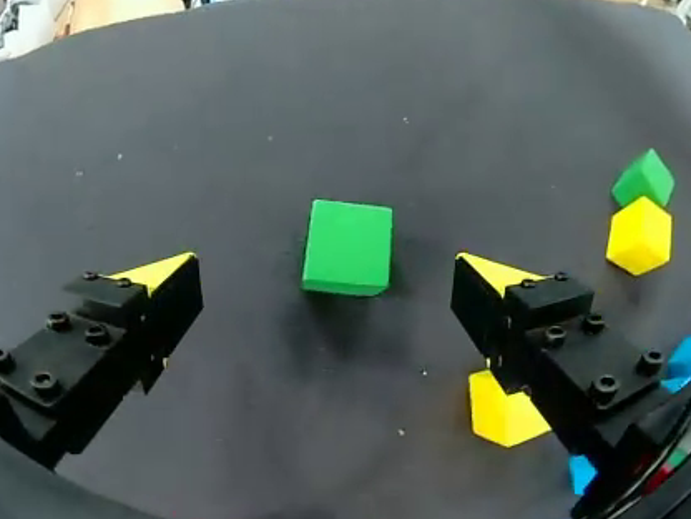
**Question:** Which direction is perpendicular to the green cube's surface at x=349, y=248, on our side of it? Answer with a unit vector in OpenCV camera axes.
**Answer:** [0.08, -0.22, -0.97]

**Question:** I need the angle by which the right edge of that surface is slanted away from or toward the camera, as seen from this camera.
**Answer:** away by 6°

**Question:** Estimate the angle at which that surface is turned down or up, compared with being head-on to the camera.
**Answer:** up by 15°

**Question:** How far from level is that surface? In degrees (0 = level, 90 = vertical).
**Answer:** 1°

